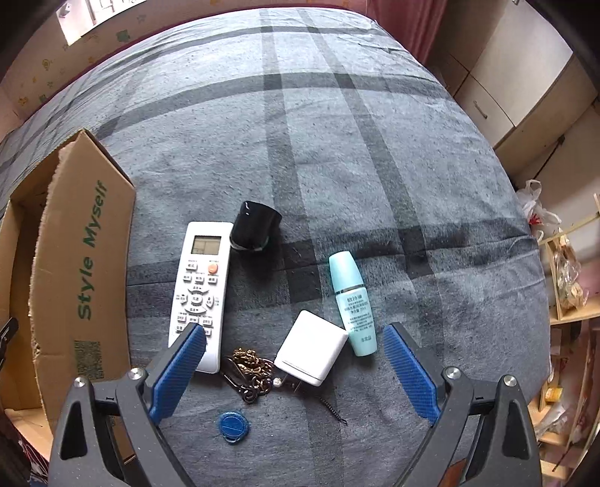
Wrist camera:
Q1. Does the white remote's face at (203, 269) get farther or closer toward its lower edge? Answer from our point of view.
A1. closer

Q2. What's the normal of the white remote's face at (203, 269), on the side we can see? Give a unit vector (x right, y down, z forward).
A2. [0.05, -0.40, -0.91]

